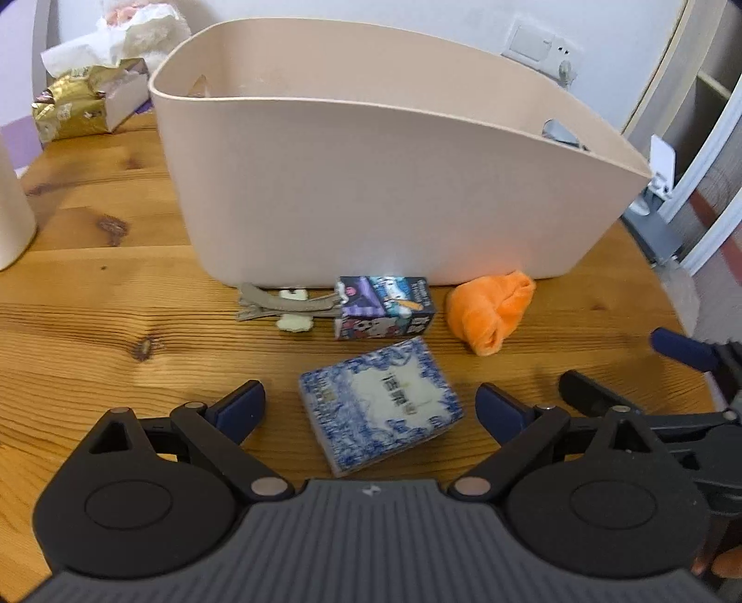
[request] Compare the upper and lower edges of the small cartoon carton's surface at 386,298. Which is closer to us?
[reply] lower
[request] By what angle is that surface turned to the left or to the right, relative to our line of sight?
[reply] 16 degrees right
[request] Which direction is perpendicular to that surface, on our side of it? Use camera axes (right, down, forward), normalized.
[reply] x=0.21, y=-0.43, z=-0.88
